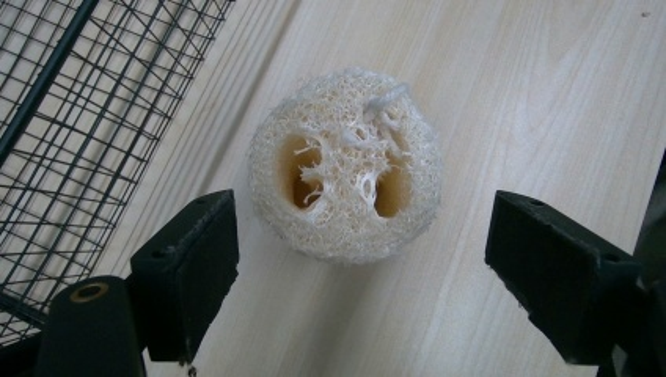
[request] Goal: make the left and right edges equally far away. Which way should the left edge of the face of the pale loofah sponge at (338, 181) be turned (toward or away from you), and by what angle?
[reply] Turn it toward me by 5 deg
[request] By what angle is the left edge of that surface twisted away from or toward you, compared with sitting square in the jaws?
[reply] Away by 6 deg
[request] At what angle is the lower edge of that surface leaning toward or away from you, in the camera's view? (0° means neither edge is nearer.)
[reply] Away by 2 deg
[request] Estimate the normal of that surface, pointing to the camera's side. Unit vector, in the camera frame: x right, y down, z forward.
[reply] [-0.11, 0.06, -0.99]
